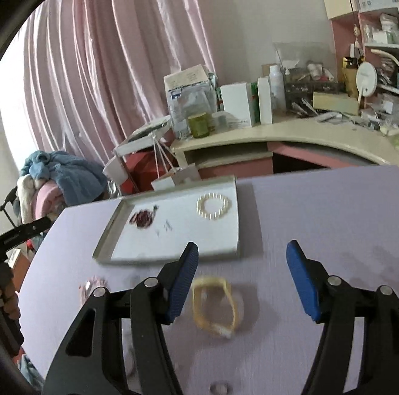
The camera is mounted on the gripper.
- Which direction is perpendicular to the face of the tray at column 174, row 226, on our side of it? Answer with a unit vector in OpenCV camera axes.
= x=-0.30, y=-0.75, z=-0.59
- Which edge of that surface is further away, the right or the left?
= The left edge
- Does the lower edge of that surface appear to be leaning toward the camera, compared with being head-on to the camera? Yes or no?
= Yes
